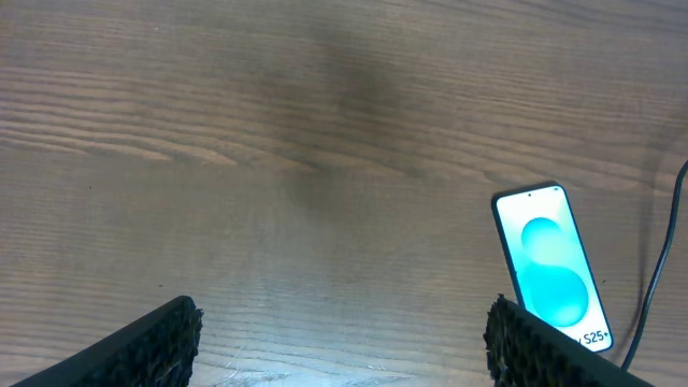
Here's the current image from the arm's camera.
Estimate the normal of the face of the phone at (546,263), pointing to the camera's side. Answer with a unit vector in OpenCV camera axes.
[0.04, -0.19, -0.98]

